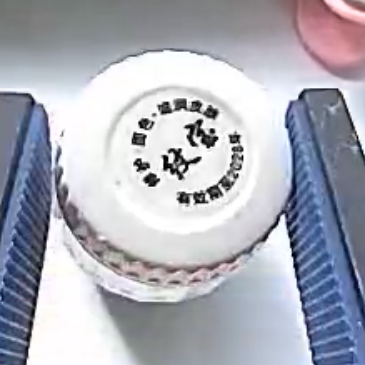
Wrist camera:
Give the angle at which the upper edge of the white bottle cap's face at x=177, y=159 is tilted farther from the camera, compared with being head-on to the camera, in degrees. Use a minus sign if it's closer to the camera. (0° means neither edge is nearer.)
19
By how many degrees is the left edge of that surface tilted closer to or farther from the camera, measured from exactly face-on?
7 deg closer
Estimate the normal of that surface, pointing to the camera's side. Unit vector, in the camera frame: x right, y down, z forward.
[0.12, -0.30, -0.95]
